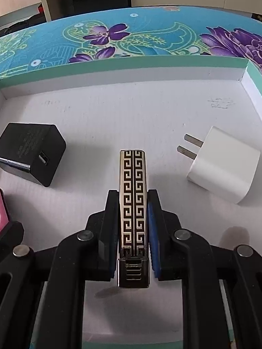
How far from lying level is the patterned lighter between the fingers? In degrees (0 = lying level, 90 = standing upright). 5°.
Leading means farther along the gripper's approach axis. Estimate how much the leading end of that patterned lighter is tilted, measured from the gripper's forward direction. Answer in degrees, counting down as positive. -48
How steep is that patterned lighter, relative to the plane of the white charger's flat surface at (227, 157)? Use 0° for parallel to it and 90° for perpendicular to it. 5°.
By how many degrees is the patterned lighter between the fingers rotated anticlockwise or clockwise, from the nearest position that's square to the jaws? 0°.
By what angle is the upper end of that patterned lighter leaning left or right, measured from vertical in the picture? Left by 1°.
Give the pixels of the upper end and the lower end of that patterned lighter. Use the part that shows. (133, 149) and (134, 288)
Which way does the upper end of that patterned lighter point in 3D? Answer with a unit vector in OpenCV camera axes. [-0.01, -0.95, 0.32]
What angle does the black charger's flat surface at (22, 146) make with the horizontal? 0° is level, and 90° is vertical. 6°.
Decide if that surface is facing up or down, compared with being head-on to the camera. Up.
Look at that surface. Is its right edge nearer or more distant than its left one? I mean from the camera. Nearer.
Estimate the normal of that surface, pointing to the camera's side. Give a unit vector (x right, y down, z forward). [-0.16, -0.42, -0.89]
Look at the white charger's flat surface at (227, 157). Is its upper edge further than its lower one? Yes.
